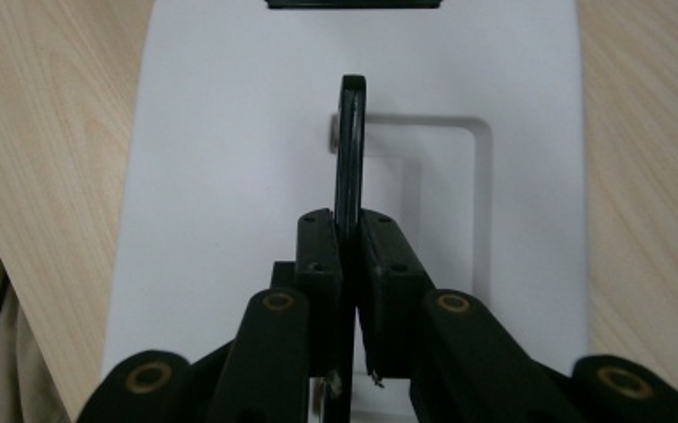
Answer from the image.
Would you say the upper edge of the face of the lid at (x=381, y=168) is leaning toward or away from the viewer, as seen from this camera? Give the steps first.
Normal (right, down, forward): x=0.00, y=-0.10, z=-0.99
Result: away from the viewer
